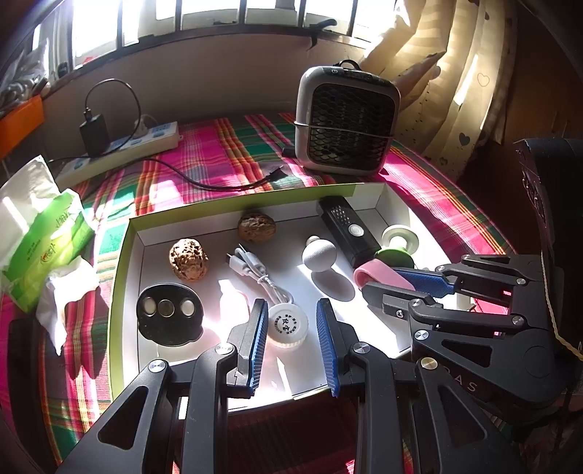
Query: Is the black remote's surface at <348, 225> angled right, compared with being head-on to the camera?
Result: yes
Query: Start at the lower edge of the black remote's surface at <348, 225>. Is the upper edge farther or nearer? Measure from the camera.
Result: farther
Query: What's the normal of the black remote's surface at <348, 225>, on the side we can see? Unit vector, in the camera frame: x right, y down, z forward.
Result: (0.09, -0.65, -0.76)
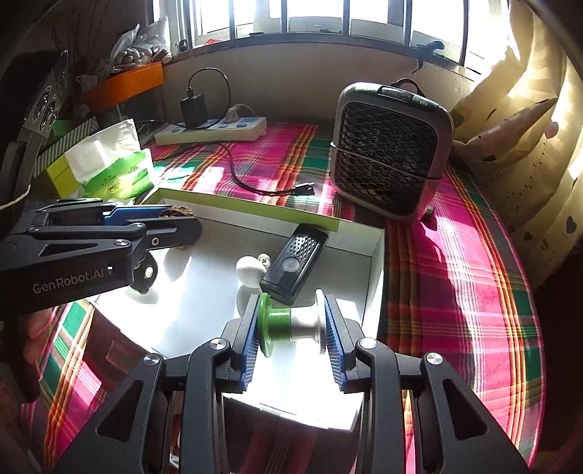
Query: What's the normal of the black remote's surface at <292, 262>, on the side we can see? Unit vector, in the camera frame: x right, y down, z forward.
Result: (-0.05, -0.66, -0.75)
